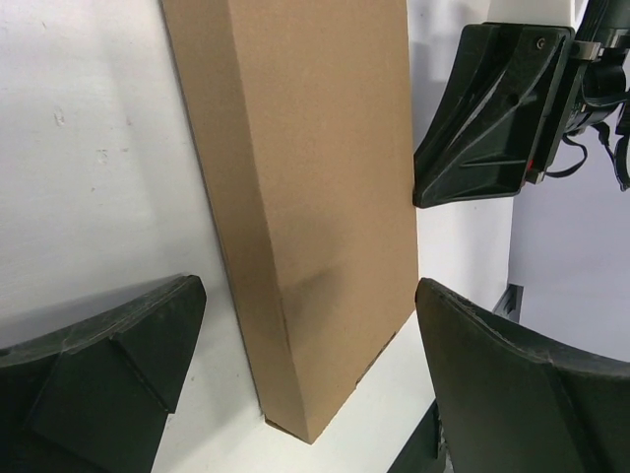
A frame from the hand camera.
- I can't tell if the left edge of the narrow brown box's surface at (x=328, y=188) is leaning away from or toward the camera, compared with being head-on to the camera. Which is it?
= toward
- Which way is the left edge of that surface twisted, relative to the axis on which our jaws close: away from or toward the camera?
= toward
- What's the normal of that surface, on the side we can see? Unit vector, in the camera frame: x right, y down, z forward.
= x=0.80, y=0.11, z=-0.59
